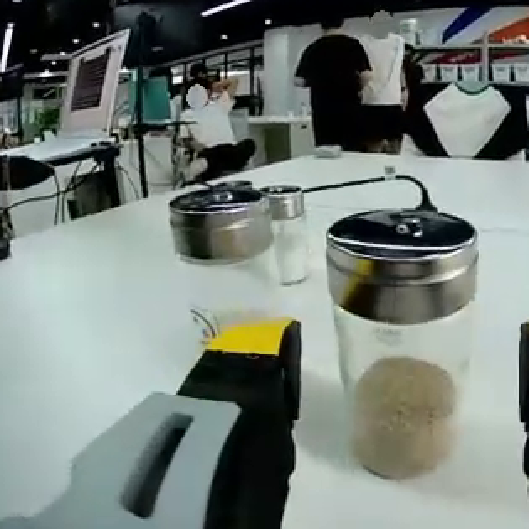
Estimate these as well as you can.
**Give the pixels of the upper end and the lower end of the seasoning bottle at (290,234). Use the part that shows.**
(285,185) and (296,283)

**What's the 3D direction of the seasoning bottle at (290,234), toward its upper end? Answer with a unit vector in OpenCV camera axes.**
(-0.12, -0.91, -0.39)

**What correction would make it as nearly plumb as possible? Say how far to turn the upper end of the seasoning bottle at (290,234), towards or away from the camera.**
turn it towards the camera by 2°

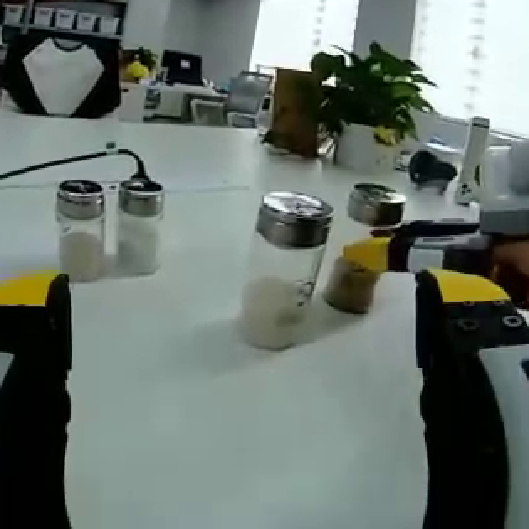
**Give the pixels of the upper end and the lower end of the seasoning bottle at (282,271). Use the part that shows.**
(298,193) and (263,348)

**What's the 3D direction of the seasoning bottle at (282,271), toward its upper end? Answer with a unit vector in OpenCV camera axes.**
(0.16, -0.86, -0.48)

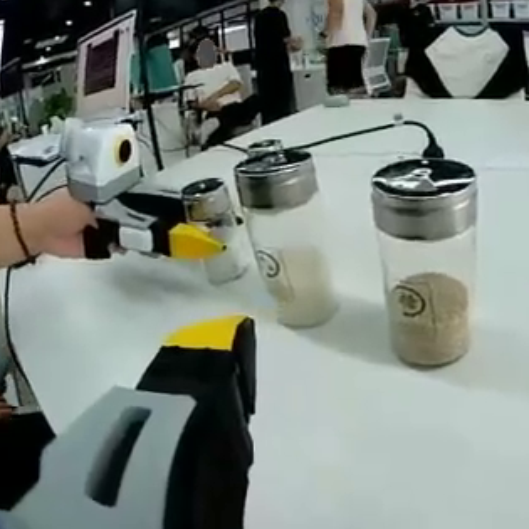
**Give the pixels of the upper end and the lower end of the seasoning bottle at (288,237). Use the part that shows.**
(272,146) and (310,326)

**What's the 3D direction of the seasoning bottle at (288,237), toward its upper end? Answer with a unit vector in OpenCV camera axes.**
(-0.21, -0.85, -0.48)

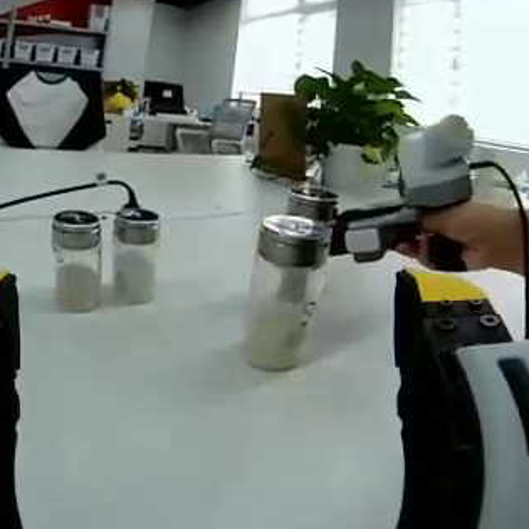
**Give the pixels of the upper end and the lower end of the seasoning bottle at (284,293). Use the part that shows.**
(296,215) and (268,369)

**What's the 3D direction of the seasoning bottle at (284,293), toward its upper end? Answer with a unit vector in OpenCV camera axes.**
(0.11, -0.91, -0.41)

